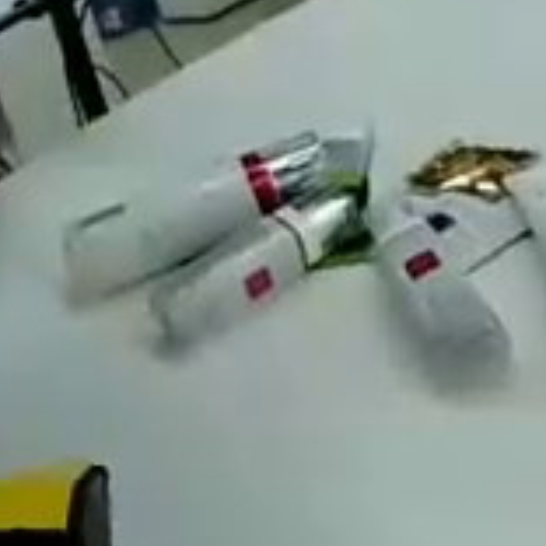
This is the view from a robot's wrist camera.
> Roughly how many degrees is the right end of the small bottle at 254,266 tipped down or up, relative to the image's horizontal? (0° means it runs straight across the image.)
up by 31 degrees
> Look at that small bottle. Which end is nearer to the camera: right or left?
the left end
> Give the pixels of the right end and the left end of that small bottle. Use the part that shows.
359,205 and 150,328
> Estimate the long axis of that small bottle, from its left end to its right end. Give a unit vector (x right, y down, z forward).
[0.80, -0.48, 0.35]
